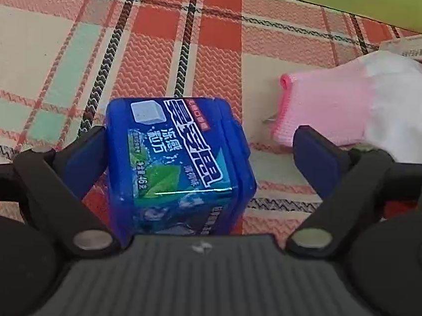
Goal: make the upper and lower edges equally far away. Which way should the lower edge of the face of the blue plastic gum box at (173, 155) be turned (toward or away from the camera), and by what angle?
Turn it away from the camera by 32°
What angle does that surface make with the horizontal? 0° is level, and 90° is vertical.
2°
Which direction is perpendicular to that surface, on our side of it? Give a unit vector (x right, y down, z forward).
(0.18, -0.53, -0.83)
